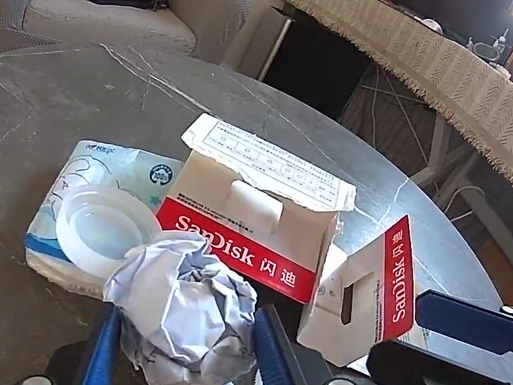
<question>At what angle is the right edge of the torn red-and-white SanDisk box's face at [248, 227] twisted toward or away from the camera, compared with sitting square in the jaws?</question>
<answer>16 deg away</answer>
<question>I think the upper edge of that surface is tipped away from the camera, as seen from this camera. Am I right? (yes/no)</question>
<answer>Yes</answer>
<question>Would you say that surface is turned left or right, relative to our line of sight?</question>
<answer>Right</answer>
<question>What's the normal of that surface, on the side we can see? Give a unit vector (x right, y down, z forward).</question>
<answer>x=0.43, y=-0.58, z=-0.69</answer>
